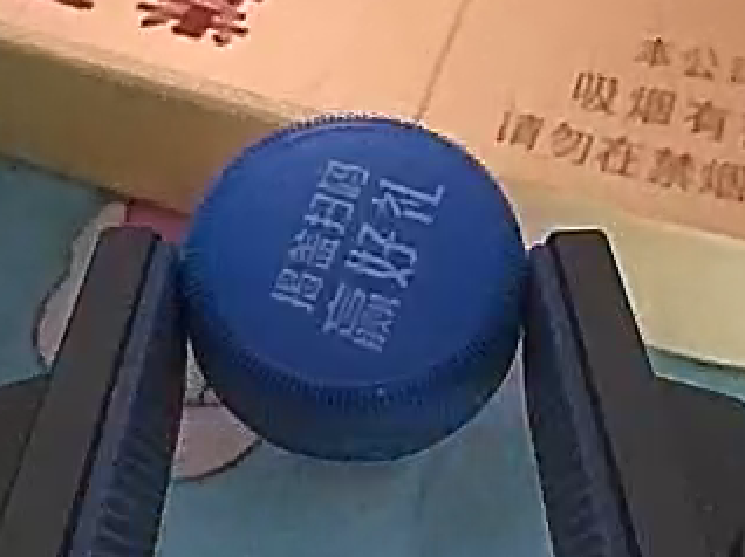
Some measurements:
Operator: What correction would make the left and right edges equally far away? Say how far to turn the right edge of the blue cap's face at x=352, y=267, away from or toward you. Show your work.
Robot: Normal (right, down, forward): x=0.04, y=-0.36, z=-0.93
Result: turn it toward me by 2°
